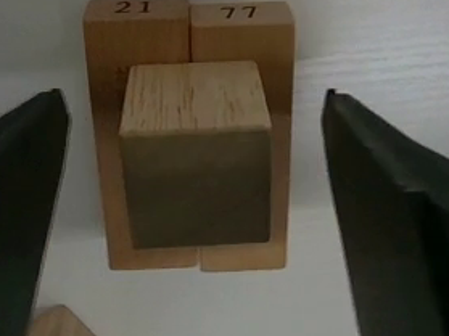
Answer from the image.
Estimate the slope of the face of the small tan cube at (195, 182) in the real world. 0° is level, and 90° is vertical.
1 degree.
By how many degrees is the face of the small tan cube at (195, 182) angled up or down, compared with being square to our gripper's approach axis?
27 degrees up.
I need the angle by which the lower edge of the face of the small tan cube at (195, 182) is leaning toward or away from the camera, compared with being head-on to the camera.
37 degrees away from the camera.
